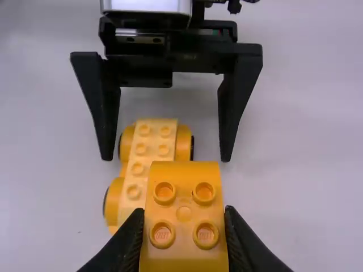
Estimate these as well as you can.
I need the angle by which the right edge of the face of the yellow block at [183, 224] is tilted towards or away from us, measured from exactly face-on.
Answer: Away from us by 1 degree
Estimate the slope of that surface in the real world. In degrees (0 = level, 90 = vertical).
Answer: 2 degrees
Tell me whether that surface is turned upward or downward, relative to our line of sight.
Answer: Upward
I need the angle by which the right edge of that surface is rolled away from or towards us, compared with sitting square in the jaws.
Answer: Away from us by 2 degrees
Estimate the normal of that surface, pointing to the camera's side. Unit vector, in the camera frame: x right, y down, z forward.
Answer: x=0.01, y=-0.52, z=-0.85
